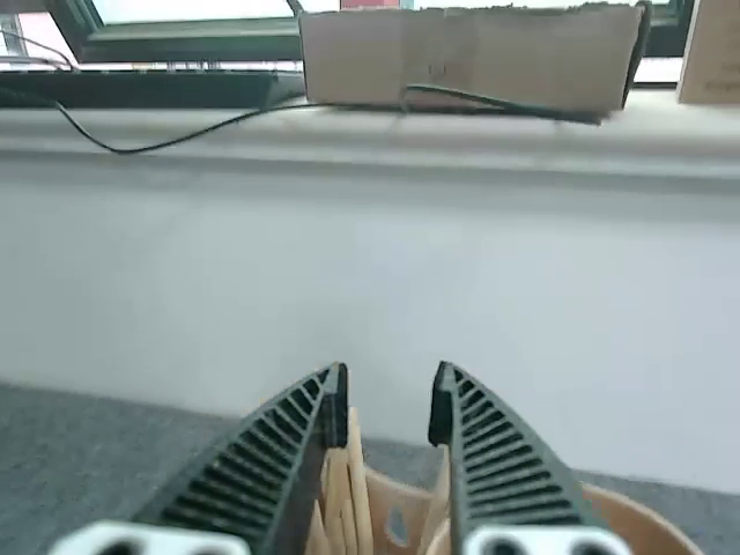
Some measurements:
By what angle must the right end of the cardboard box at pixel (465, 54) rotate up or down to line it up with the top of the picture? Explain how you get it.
Ends: right (642, 61); left (301, 48)
Result: Turn it up by 2 deg
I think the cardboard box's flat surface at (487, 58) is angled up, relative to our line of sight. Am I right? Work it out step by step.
Normal (right, down, forward): (-0.31, 0.52, -0.80)
Result: No
